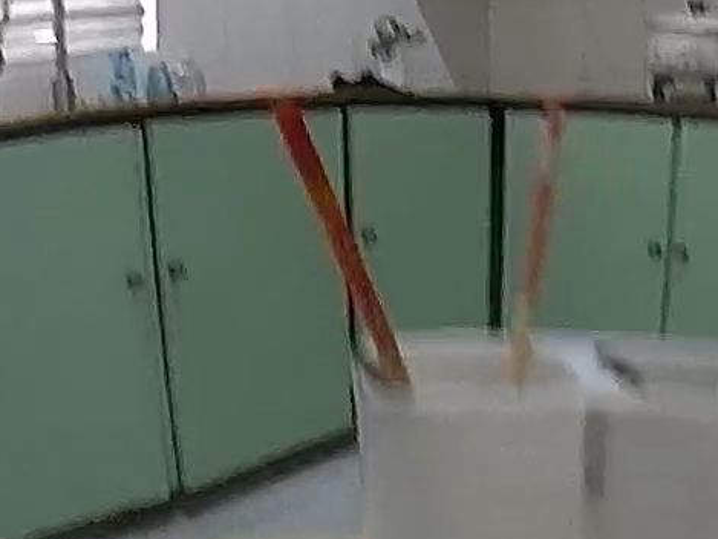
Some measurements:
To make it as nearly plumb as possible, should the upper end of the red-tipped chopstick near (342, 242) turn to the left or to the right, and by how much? turn it to the right by 19°
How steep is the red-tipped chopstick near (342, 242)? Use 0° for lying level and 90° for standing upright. 59°
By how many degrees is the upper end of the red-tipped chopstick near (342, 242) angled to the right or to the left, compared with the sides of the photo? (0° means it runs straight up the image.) to the left by 23°
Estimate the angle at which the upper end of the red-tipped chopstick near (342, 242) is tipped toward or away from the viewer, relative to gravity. toward the viewer by 27°
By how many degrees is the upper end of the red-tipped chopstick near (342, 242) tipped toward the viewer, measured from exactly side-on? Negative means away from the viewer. 33
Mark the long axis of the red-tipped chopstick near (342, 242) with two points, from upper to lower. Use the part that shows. (279, 101) and (402, 386)
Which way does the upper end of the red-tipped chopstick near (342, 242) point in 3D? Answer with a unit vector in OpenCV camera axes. x=-0.31, y=-0.77, z=-0.56
